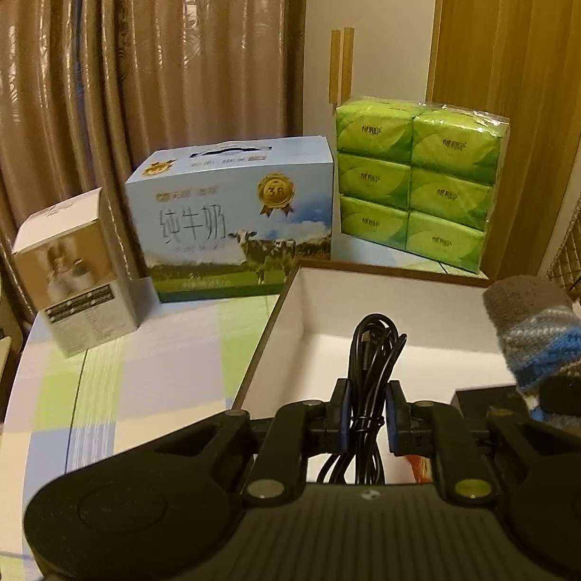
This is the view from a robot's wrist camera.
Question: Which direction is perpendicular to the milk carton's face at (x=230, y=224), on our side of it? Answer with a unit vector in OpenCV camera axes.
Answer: (0.03, 0.61, -0.79)

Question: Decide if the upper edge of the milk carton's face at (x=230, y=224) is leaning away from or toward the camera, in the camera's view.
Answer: Toward

